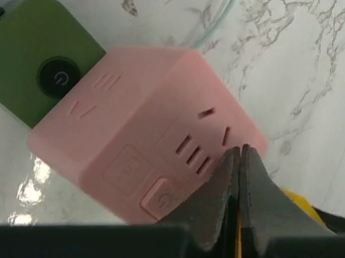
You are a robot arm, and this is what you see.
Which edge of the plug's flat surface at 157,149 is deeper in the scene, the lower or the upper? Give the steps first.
Normal (right, down, forward): (0.52, 0.22, -0.83)
Result: lower
